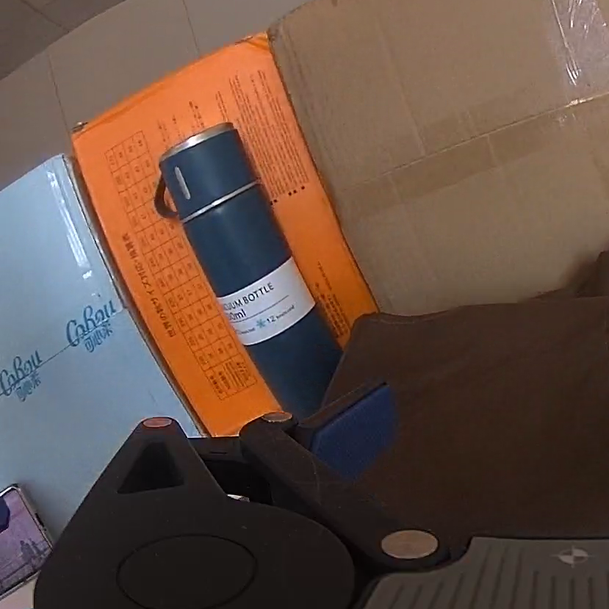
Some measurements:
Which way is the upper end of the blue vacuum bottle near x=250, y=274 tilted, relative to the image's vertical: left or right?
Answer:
Left.
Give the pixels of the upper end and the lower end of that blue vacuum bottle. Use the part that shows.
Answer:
x=184, y=140 and x=329, y=401
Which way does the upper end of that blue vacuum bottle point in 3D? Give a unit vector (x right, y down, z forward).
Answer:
x=-0.50, y=-0.83, z=-0.22
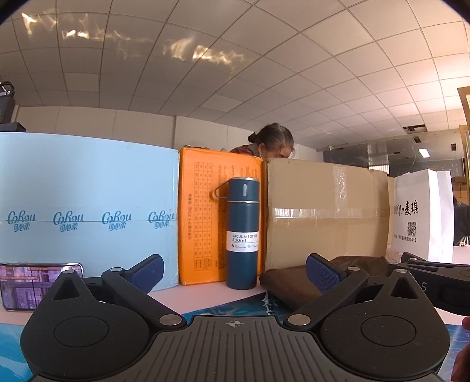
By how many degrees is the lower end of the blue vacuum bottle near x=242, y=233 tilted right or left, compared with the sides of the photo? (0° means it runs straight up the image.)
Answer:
Left by 1°.
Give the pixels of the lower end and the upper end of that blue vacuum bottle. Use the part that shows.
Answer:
x=240, y=289 and x=243, y=177
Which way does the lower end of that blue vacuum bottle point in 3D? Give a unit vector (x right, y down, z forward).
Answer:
x=-0.02, y=1.00, z=-0.06
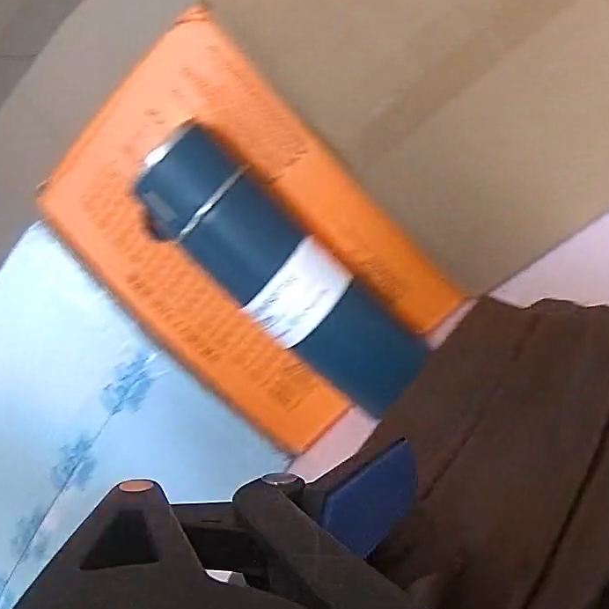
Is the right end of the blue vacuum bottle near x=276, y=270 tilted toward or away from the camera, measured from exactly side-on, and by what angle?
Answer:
Away by 7°.
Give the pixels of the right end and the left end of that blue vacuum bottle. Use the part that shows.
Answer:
x=404, y=388 and x=157, y=145
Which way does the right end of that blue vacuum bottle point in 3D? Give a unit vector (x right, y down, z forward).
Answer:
x=0.73, y=0.66, z=0.18
